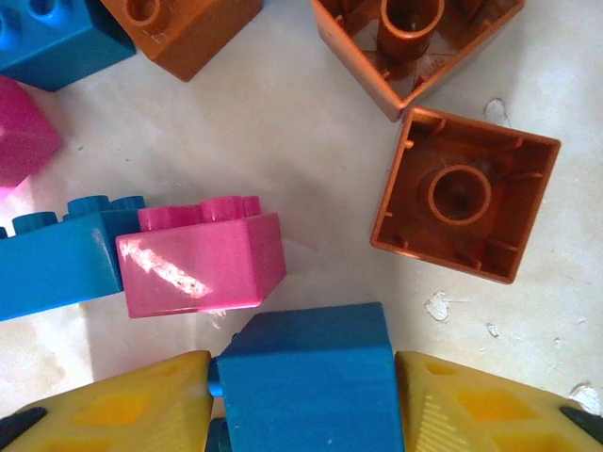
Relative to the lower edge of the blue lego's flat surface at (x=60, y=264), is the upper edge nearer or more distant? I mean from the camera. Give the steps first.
Normal (right, down, forward): (-0.15, 0.09, -0.98)
Result: Nearer
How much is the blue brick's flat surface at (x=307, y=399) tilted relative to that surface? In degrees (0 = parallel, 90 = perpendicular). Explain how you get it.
Normal (right, down, forward): (-0.13, 0.04, -0.99)
Other normal: (-0.15, 0.09, -0.98)
Result: 3 deg
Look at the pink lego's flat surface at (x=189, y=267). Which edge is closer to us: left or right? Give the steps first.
Normal (right, down, forward): (-0.16, 0.08, -0.98)
Result: Right
